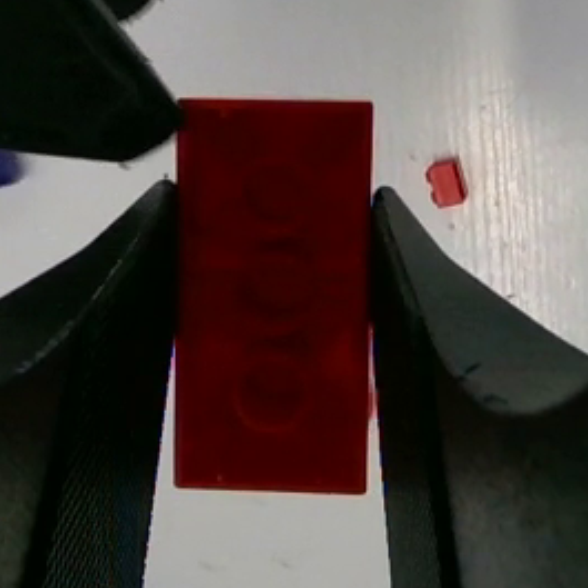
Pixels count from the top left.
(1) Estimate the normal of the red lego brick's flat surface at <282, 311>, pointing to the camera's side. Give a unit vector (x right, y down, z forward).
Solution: x=0.06, y=0.15, z=-0.99
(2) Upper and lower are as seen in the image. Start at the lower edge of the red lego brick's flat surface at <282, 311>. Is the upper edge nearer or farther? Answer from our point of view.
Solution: nearer
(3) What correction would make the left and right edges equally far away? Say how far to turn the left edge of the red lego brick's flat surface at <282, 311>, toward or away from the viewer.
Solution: turn it away from the viewer by 3 deg
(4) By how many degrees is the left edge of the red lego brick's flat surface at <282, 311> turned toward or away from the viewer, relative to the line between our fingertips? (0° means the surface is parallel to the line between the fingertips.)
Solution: toward by 5 deg
